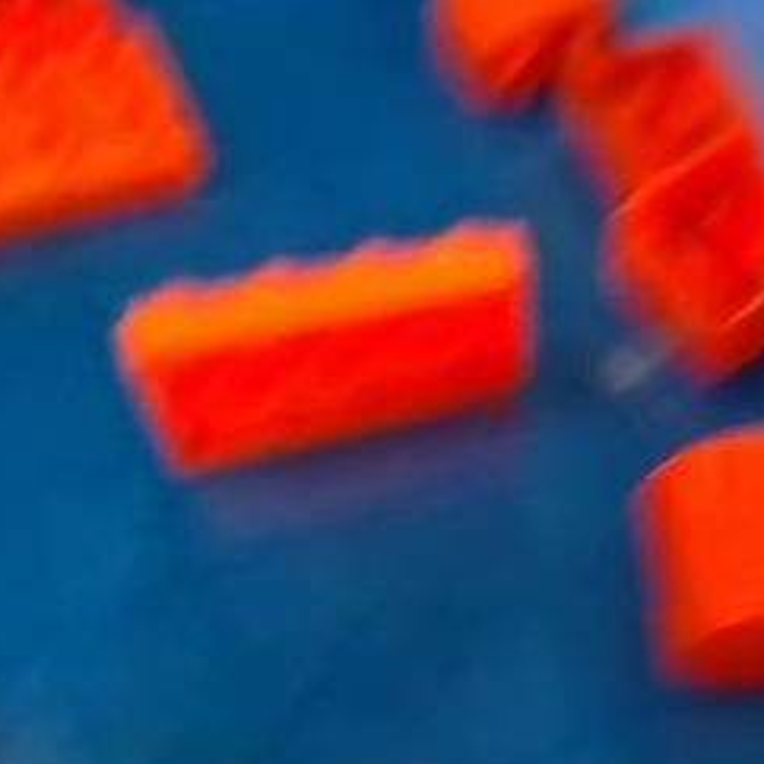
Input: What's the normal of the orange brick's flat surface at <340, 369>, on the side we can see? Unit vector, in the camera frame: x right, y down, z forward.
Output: [0.23, 0.65, -0.72]
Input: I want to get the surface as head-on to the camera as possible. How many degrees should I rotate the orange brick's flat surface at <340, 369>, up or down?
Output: Turn it 41 degrees up.
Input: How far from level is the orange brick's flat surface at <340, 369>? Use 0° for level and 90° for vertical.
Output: 80 degrees.
